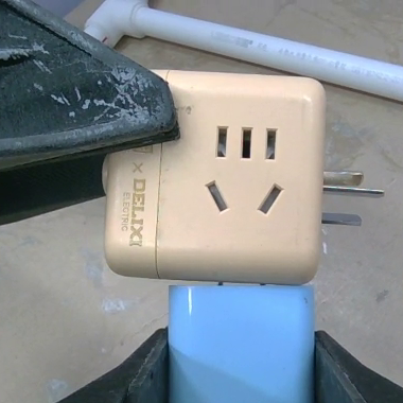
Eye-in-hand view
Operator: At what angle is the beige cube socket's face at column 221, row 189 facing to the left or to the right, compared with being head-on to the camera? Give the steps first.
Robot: Normal (right, down, forward): x=-0.05, y=-0.16, z=-0.99
Result: To the left by 1°.
